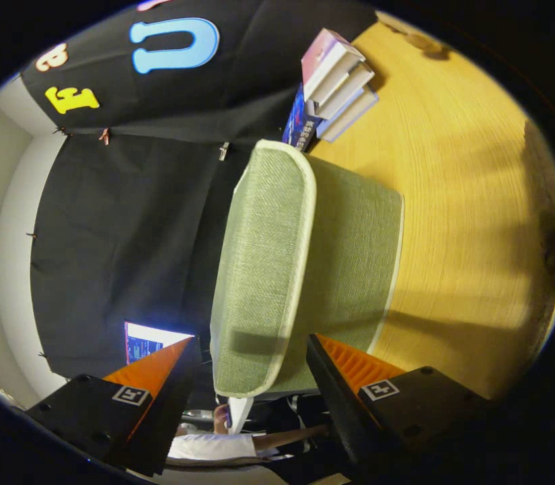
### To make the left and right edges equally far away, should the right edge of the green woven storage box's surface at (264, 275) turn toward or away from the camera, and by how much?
Turn it 8 degrees toward the camera

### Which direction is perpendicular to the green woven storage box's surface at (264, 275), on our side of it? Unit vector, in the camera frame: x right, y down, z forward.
x=0.19, y=-0.01, z=-0.98

